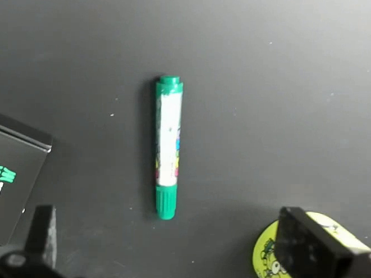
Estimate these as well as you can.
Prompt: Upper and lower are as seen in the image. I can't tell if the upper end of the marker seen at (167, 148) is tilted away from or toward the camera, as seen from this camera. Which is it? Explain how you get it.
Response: Ends: upper (170, 75); lower (164, 219)
Axis, lower to upper (right, down, forward): [0.05, -0.94, -0.33]
Result: Toward.

